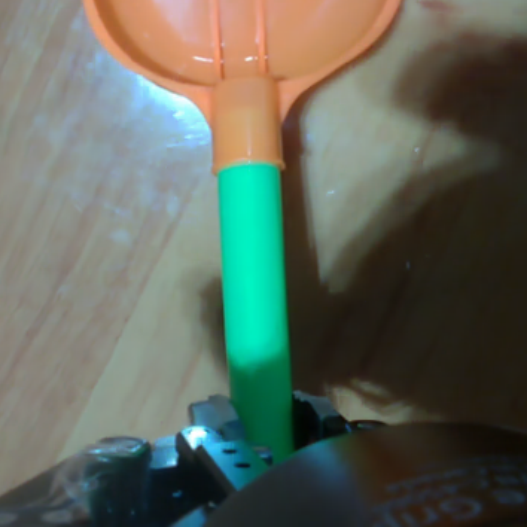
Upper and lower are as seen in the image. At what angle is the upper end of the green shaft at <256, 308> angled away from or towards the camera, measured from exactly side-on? 4 degrees away
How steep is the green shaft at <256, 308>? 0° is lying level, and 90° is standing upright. 21 degrees
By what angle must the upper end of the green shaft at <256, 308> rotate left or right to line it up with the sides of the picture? turn it 3 degrees right
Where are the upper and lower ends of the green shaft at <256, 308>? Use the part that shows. <247, 163> and <265, 459>
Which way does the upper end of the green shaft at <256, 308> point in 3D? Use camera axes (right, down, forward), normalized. x=-0.06, y=-0.99, z=0.13
